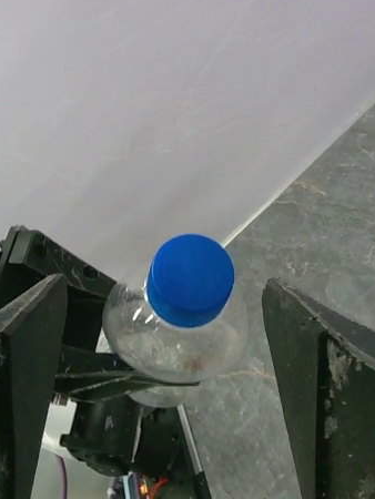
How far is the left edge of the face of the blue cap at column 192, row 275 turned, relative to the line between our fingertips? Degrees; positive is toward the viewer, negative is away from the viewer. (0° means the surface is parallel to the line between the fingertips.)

1

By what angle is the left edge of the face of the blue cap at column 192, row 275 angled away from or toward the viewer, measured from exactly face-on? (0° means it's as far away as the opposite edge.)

4 deg toward

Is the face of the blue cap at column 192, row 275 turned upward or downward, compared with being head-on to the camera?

up

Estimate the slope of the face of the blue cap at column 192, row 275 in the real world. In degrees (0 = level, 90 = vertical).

49 deg

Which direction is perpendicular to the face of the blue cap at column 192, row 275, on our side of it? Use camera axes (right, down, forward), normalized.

[0.06, -0.37, -0.93]

